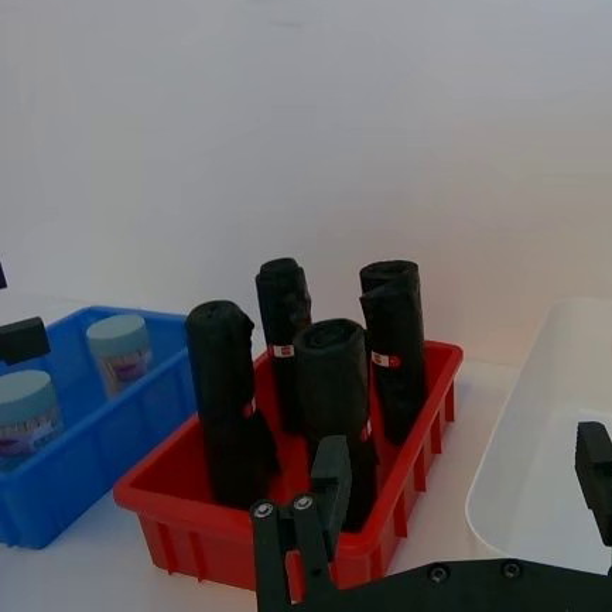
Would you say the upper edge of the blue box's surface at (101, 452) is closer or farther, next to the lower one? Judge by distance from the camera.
closer
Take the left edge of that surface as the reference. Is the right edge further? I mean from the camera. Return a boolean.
true
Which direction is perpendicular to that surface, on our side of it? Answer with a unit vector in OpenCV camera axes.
x=0.88, y=0.17, z=-0.45
